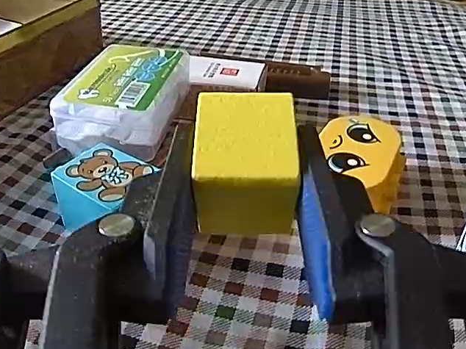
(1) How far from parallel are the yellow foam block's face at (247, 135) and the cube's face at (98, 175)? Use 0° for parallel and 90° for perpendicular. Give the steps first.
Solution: Normal (right, down, forward): [-0.01, -0.50, -0.87]
Other normal: [0.00, -0.79, -0.61]
Result: 23°
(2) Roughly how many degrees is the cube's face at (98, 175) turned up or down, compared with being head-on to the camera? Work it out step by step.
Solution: Normal (right, down, forward): [0.00, -0.79, -0.61]
Result: up by 53°
